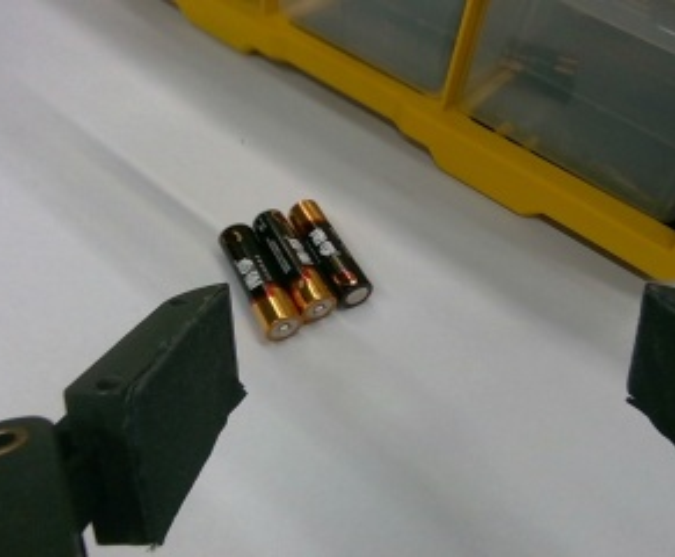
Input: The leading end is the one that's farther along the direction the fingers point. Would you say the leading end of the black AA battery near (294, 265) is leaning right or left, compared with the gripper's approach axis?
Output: Left
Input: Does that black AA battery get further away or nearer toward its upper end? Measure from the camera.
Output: Further away
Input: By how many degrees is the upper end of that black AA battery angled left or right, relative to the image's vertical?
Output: Left by 30°
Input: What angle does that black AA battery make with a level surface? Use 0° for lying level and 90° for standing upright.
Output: 5°
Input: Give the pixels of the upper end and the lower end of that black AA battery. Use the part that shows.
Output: (264, 212) and (323, 316)
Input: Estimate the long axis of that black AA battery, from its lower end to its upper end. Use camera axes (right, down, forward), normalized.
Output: [-0.46, -0.75, 0.48]
